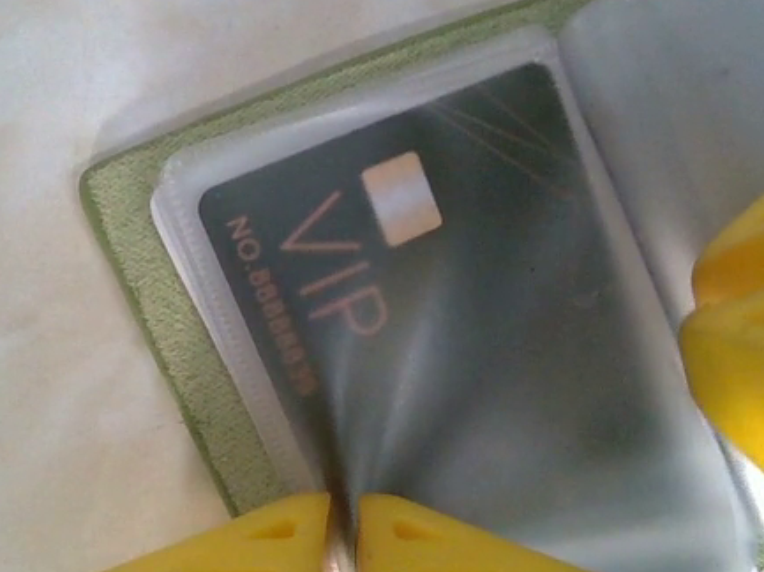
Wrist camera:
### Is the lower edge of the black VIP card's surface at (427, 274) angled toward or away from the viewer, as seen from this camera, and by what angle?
toward the viewer by 2°

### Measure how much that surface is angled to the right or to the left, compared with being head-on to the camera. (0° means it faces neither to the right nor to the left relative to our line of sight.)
to the right by 23°

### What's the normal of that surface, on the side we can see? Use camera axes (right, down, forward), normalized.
x=0.32, y=-0.01, z=-0.95

